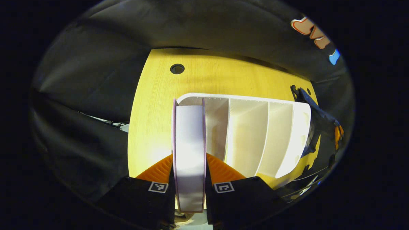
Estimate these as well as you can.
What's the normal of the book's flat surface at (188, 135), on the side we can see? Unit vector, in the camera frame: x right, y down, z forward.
[0.12, -0.22, -0.97]
